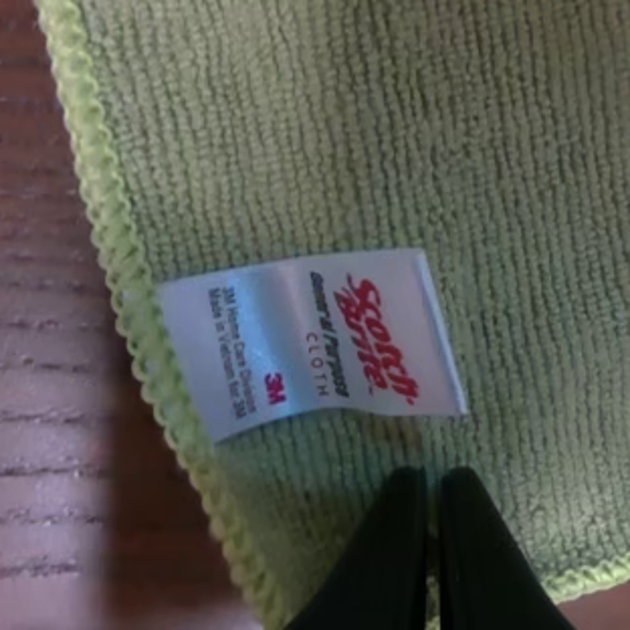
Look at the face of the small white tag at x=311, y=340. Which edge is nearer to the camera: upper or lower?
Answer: upper
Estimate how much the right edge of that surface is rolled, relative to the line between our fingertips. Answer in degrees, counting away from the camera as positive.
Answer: 11
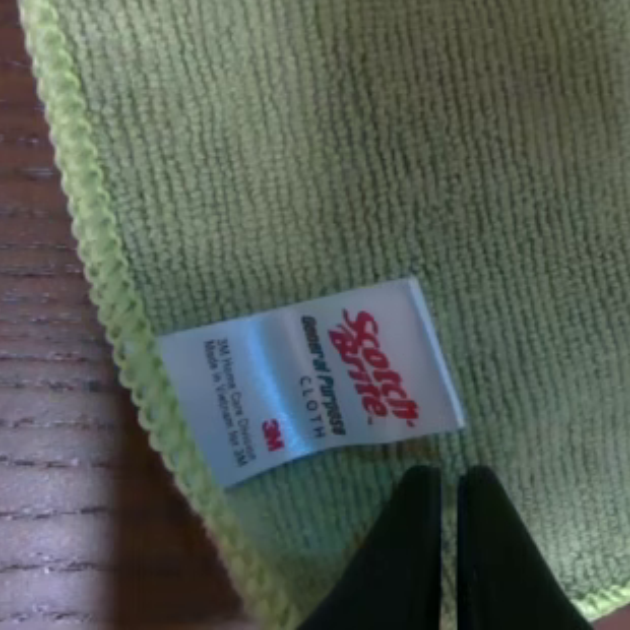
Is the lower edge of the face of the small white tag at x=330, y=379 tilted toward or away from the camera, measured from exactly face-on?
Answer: away
